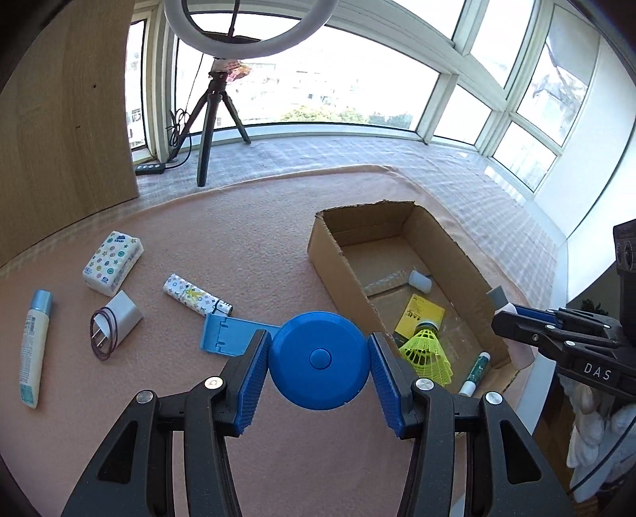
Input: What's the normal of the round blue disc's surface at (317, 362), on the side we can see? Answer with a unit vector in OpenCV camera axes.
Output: (0.07, -0.50, -0.86)
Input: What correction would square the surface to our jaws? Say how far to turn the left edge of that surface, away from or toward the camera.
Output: turn it away from the camera by 3 deg
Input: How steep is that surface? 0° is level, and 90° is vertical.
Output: 14 deg
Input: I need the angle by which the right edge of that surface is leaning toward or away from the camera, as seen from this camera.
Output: away by 4 deg
